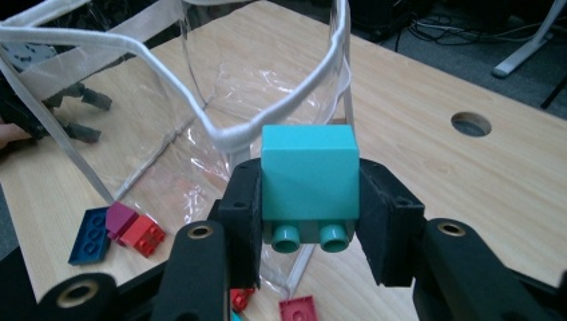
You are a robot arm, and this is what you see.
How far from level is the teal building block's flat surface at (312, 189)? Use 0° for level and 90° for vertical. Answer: 39 degrees
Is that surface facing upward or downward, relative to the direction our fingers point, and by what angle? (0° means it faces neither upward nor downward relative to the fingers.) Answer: 17 degrees up
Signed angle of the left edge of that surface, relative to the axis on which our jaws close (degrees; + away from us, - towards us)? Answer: -1
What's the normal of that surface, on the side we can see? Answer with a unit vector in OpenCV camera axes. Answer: [0.02, 0.01, -1.00]
